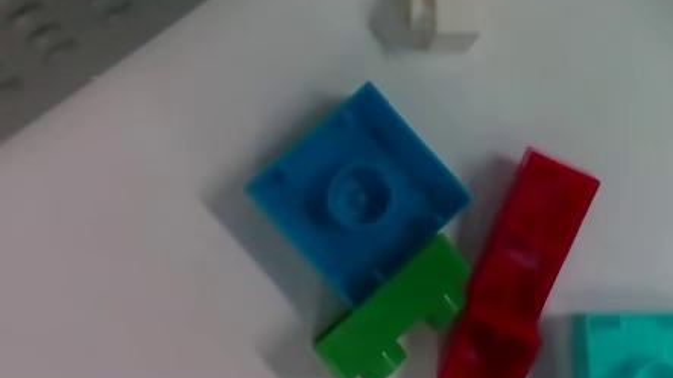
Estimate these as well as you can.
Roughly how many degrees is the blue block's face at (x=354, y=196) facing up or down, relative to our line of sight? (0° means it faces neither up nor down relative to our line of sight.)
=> 6 deg up.
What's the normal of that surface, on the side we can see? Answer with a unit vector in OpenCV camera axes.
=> x=0.02, y=-0.11, z=-0.99
